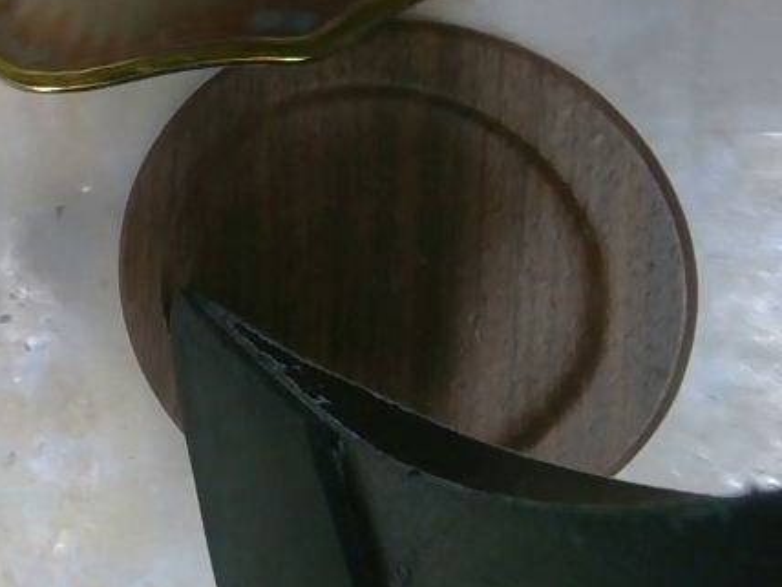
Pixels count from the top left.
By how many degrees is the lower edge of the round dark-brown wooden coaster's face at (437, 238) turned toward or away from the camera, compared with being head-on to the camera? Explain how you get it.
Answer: Normal (right, down, forward): x=-0.09, y=0.17, z=-0.98
Result: 6° away from the camera.
